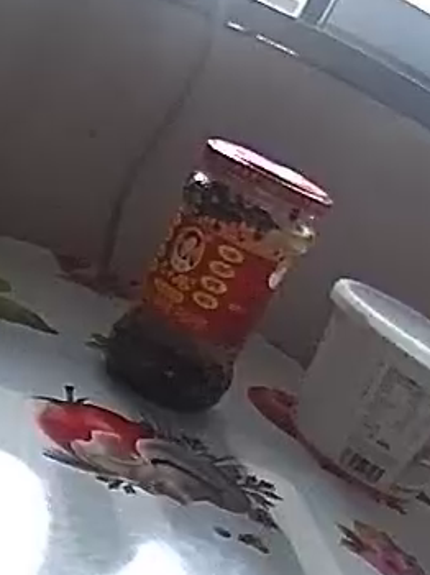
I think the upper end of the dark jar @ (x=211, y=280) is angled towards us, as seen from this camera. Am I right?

Yes.

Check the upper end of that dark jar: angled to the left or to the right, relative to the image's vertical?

Right.

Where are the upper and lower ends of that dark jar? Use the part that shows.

(x=271, y=160) and (x=152, y=402)

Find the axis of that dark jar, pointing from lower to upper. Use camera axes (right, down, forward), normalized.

(0.42, -0.87, -0.23)

